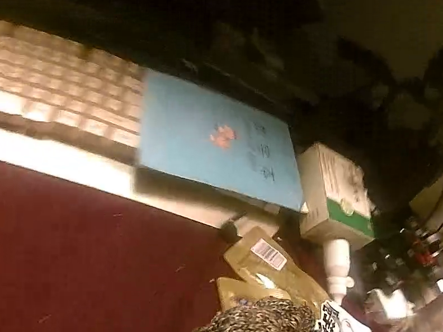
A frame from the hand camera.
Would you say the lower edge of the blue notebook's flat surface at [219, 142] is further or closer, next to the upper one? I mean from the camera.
Closer

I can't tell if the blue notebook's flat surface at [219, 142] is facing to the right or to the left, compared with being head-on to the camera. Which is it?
Right

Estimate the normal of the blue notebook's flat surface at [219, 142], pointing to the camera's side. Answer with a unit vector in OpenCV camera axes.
(0.50, -0.53, -0.68)

